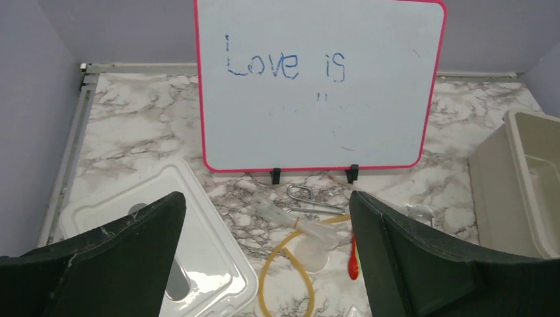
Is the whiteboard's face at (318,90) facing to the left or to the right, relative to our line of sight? to the right
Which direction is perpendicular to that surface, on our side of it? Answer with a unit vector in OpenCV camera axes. (0.13, 0.31, -0.94)
